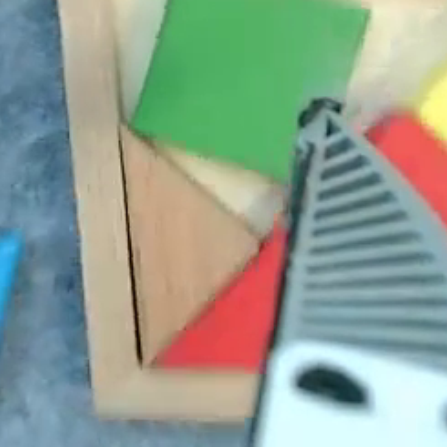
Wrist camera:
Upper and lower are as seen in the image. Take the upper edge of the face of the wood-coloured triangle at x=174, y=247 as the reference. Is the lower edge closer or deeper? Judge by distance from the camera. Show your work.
Normal (right, down, forward): x=0.05, y=0.31, z=-0.95
Result: deeper
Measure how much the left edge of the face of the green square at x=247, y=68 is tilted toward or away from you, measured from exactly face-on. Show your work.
Normal (right, down, forward): x=0.05, y=0.30, z=-0.95
Result: 5° toward
